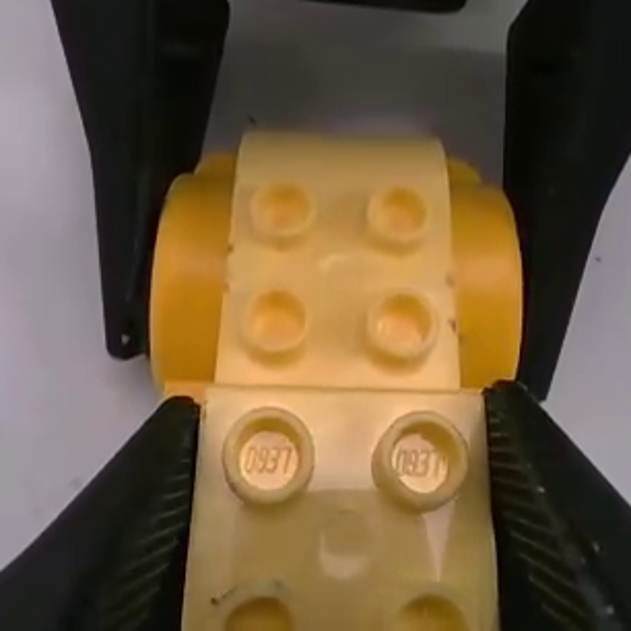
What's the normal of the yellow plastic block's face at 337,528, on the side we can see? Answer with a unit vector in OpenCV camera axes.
(0.04, -0.32, -0.95)
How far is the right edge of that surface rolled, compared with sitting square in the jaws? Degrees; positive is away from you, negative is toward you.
4
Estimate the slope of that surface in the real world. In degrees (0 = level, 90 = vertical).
3 degrees
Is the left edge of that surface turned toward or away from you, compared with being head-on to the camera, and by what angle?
4 degrees toward
